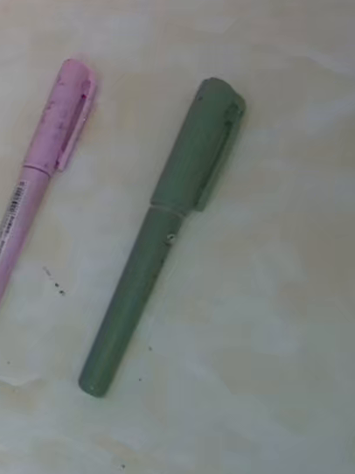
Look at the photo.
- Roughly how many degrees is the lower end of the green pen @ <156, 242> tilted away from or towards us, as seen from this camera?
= 13° towards us.
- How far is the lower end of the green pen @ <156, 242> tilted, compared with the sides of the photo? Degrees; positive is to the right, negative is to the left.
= -25
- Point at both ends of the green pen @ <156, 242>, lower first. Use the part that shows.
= <85, 392> and <231, 82>
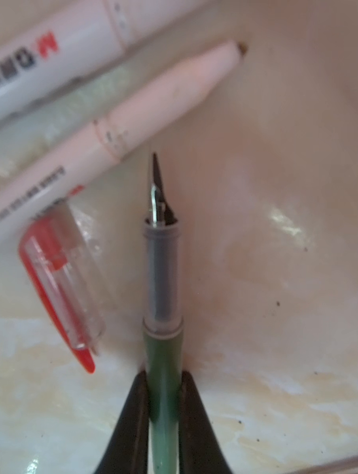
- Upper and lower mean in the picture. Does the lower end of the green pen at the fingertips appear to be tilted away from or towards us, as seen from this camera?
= Away from us.
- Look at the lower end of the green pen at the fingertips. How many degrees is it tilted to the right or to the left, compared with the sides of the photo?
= 1° to the right.
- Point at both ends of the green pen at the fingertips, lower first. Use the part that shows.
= <165, 473> and <159, 153>
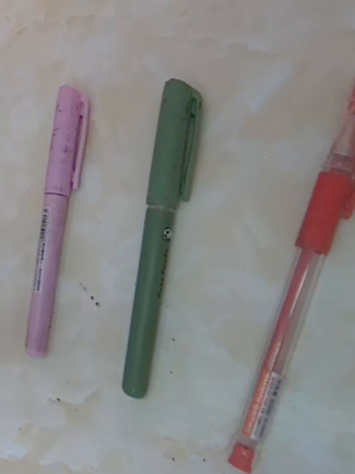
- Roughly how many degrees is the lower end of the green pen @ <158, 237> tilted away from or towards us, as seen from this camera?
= 7° towards us.
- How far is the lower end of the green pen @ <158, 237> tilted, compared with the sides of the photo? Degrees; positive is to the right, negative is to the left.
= -10
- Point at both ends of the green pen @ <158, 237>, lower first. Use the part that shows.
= <130, 396> and <187, 80>
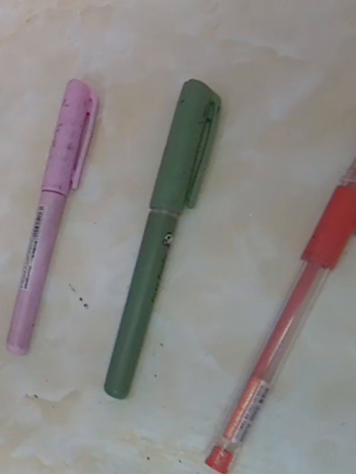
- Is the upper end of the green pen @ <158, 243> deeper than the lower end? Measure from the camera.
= Yes.
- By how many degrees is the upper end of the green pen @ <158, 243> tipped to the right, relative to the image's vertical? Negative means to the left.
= 16
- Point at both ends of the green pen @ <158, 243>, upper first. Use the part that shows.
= <206, 80> and <112, 396>
